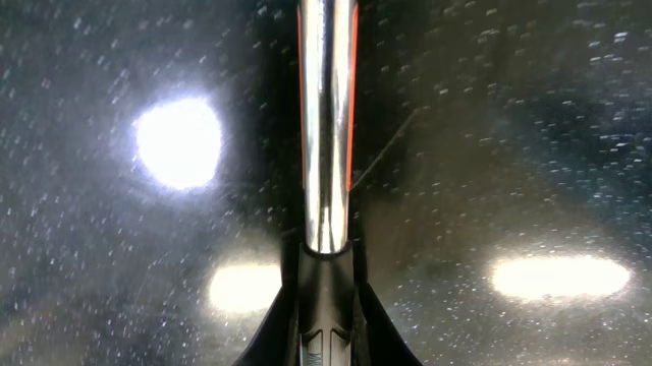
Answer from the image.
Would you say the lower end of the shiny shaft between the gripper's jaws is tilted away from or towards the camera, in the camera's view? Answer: away from the camera
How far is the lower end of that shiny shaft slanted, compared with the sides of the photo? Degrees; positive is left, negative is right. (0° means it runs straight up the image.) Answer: 1
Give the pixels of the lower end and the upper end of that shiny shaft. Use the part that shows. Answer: 325,253 and 328,0
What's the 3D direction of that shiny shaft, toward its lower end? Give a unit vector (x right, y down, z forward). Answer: [-0.01, 0.88, 0.48]
